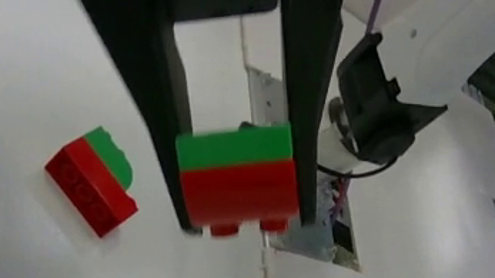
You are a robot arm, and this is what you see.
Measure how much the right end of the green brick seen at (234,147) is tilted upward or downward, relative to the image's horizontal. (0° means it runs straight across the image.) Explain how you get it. Ends: right (291,140); left (177,155)
Result: 7 deg upward
